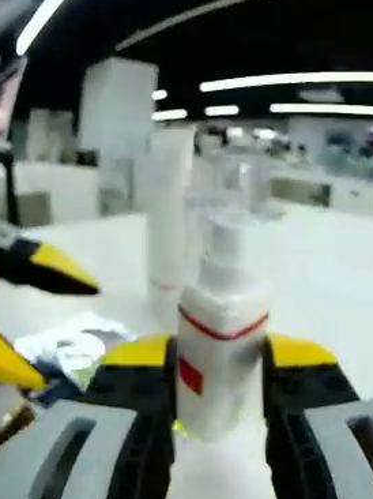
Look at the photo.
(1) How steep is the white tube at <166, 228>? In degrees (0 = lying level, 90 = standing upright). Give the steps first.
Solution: Ends: upper <174, 126>; lower <163, 331>
Axis, lower to upper (right, down, forward): (0.06, -0.95, -0.32)
Up: (0.04, -0.94, -0.34)
Result: 88 degrees
